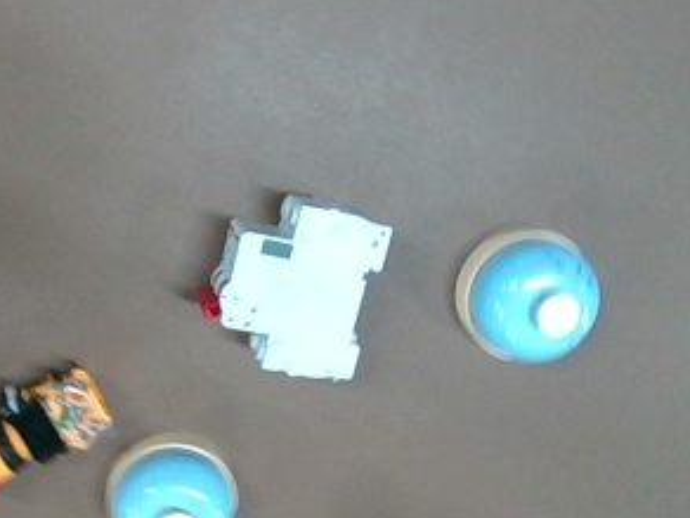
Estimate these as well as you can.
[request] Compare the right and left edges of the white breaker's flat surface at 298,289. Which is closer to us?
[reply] left
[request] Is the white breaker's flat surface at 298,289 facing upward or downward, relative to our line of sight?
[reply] down
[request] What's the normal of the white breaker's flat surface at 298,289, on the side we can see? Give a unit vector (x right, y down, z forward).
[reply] [0.25, 0.22, -0.94]
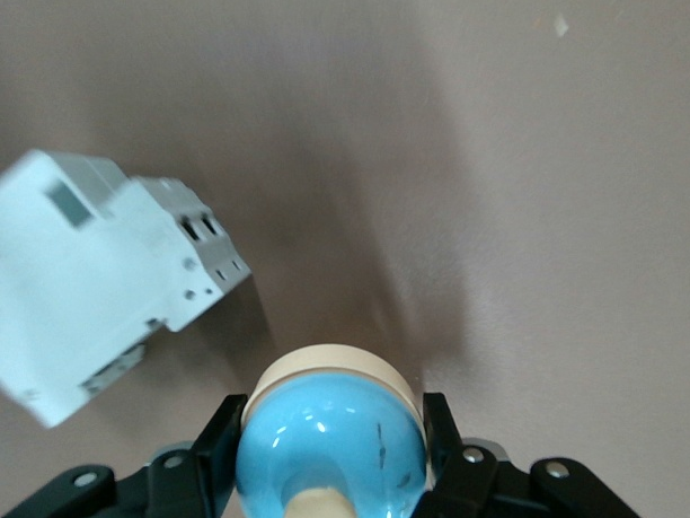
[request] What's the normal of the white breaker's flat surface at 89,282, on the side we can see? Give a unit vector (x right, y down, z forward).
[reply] [-0.04, 0.16, -0.99]
